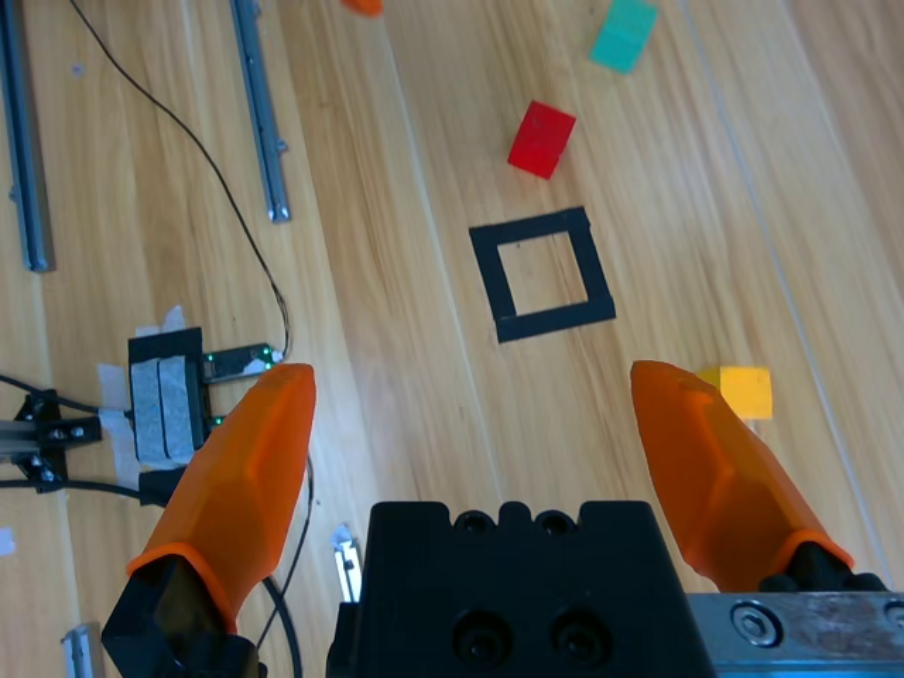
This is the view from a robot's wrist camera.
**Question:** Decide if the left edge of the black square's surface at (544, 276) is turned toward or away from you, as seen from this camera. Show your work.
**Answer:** Normal (right, down, forward): [0.07, -0.20, -0.98]
Result: Toward.

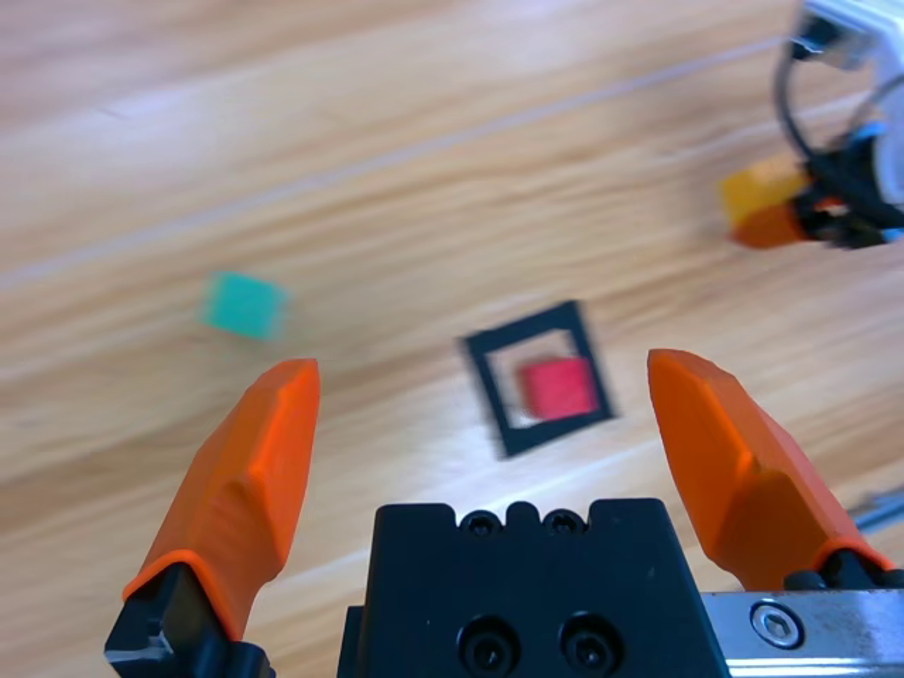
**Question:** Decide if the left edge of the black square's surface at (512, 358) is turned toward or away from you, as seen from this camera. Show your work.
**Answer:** Normal (right, down, forward): [0.08, -0.05, -1.00]
Result: Toward.

